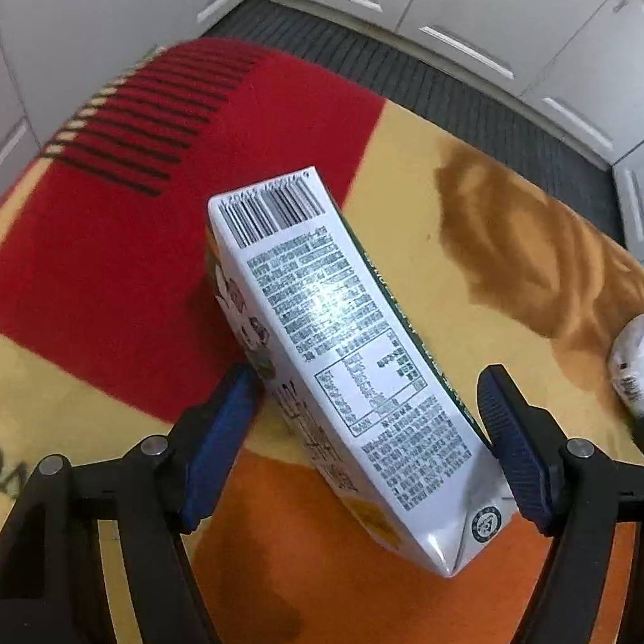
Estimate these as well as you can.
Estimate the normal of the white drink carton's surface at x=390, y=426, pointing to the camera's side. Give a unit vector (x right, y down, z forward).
[0.27, -0.22, -0.94]
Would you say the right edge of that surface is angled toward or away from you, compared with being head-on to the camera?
away
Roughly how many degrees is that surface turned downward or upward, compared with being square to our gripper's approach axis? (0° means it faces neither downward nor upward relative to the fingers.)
36° up
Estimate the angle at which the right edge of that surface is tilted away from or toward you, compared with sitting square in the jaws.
21° away
